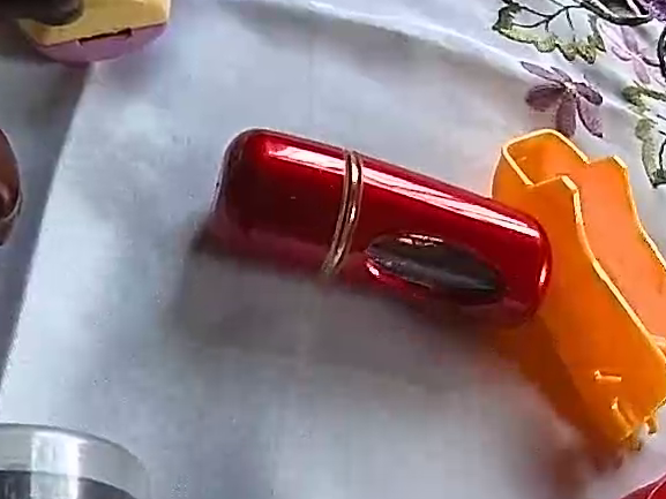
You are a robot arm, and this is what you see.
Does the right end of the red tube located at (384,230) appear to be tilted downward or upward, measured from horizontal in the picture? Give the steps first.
Ends: right (546,283); left (217,185)
Result: Down
